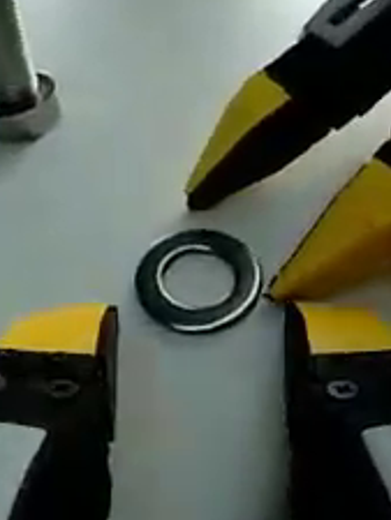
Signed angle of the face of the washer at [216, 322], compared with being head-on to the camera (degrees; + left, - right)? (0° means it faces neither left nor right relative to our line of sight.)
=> 1
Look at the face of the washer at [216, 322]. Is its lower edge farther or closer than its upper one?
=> closer
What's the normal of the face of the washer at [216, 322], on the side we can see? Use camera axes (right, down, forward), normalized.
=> [-0.04, -0.57, -0.82]
